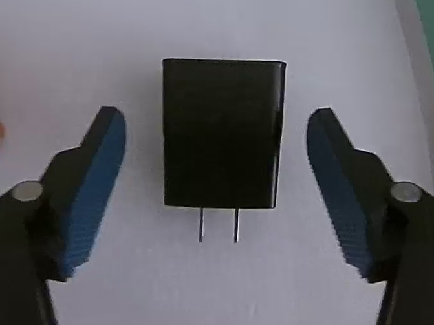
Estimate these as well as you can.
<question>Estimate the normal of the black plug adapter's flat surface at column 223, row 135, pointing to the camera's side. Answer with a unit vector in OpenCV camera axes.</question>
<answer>[-0.01, 0.18, -0.98]</answer>
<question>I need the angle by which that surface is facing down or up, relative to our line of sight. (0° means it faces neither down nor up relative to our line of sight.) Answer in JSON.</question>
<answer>{"direction": "down", "degrees": 7}</answer>
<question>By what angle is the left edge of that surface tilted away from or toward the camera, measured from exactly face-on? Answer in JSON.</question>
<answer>{"direction": "none", "degrees": 0}</answer>
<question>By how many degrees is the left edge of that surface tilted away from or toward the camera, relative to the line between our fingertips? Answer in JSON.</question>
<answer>{"direction": "away", "degrees": 2}</answer>
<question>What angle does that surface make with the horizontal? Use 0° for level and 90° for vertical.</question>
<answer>7 degrees</answer>
